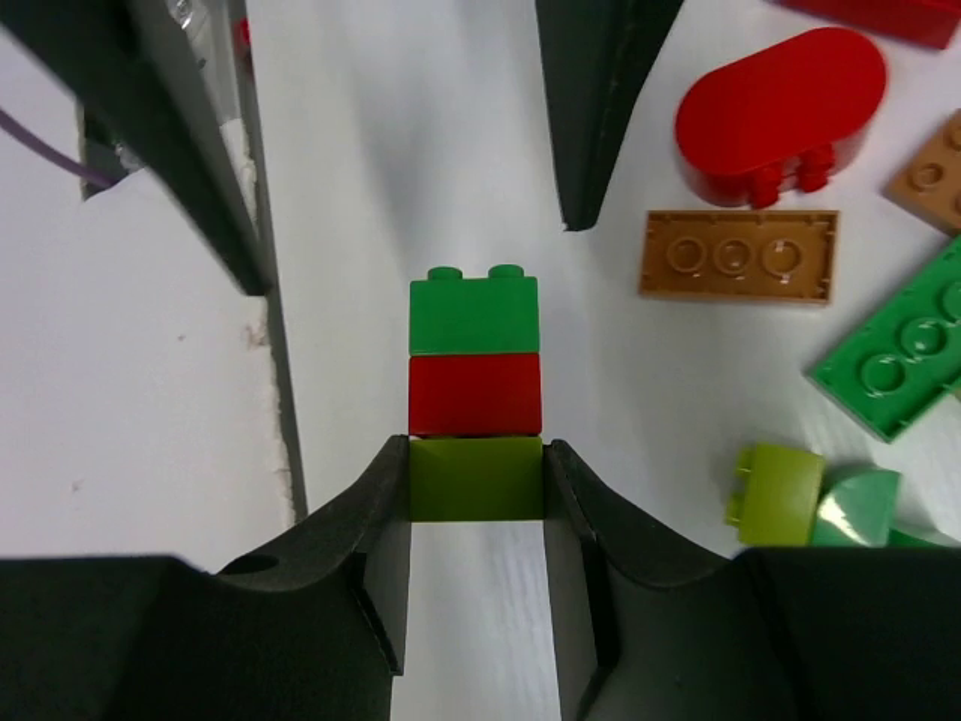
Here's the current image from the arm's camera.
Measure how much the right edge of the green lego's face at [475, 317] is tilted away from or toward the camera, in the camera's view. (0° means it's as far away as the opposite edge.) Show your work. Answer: Normal (right, down, forward): (-0.09, -0.18, -0.98)
Result: Toward by 6 deg
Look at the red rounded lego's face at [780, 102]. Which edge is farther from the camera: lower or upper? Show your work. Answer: Normal (right, down, forward): (-0.40, -0.10, -0.91)
Result: Upper
